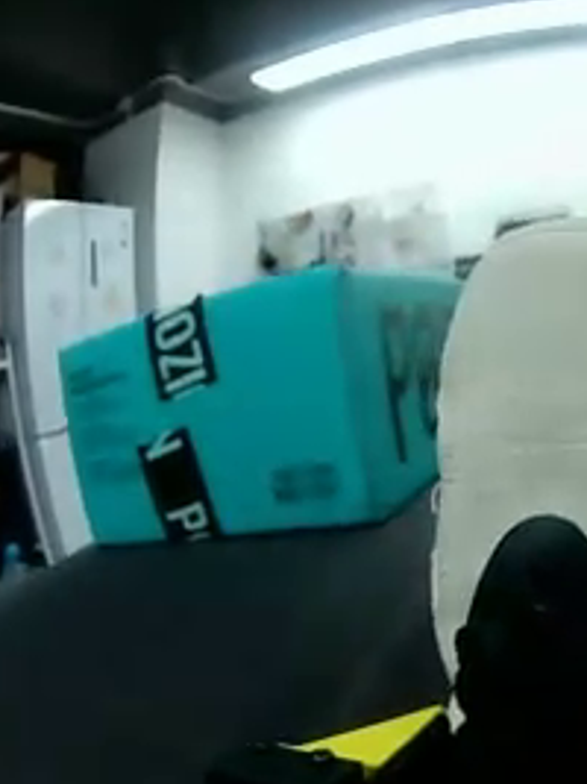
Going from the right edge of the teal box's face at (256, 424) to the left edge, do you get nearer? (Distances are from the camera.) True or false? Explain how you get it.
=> Normal (right, down, forward): [-0.49, 0.14, -0.86]
Result: false
